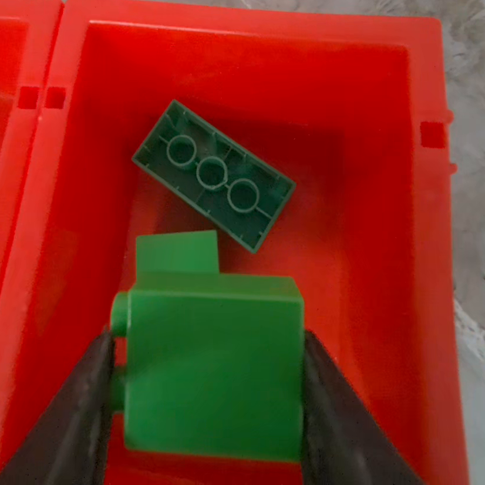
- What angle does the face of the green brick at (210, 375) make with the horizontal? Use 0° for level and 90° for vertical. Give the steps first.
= Normal (right, down, forward): x=0.02, y=0.22, z=-0.98
Up: x=-0.01, y=-0.03, z=-1.00
Result: 14°
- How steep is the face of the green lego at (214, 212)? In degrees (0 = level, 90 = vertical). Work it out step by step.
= Normal (right, down, forward): x=0.00, y=-0.01, z=-1.00
Up: x=-0.01, y=-0.03, z=-1.00
Result: 1°
